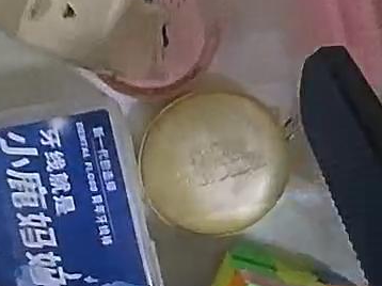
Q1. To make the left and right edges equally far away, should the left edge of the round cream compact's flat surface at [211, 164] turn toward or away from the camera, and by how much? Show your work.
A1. Normal (right, down, forward): [0.08, 0.08, -0.99]
Result: turn it away from the camera by 6°

